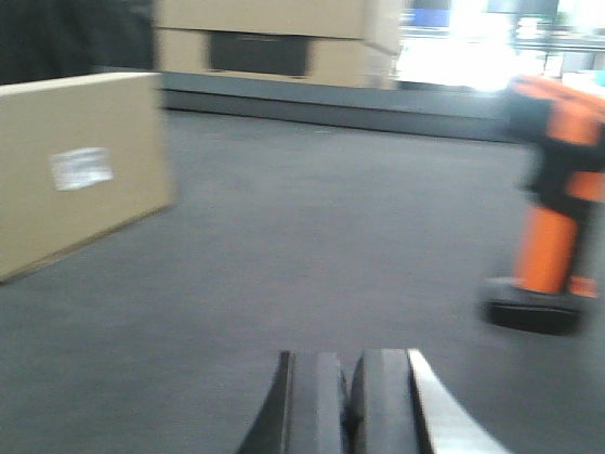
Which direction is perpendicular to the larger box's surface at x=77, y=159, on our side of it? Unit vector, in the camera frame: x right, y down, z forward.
[0.88, 0.24, -0.41]

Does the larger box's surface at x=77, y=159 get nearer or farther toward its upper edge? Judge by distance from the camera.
Nearer.

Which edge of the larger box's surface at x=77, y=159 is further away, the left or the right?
Right.

